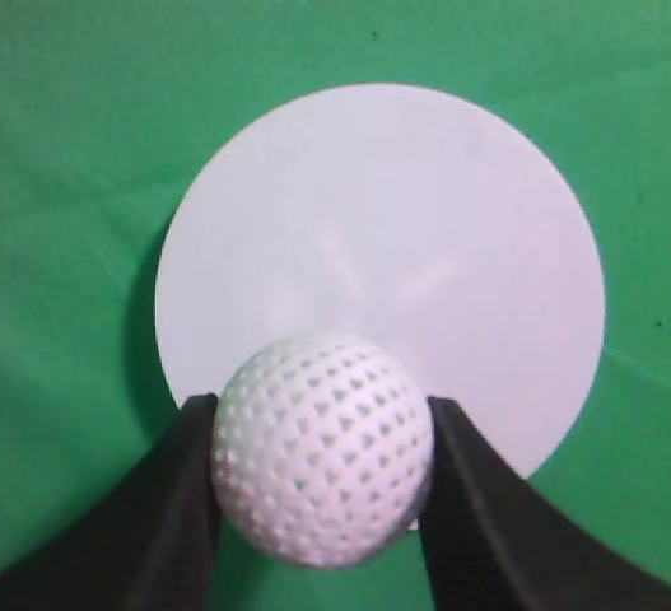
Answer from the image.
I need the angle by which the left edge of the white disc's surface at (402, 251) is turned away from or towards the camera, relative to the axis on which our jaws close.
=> 6° away from the camera.
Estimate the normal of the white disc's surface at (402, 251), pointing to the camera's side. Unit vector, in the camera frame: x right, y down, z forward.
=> (-0.08, 0.12, -0.99)
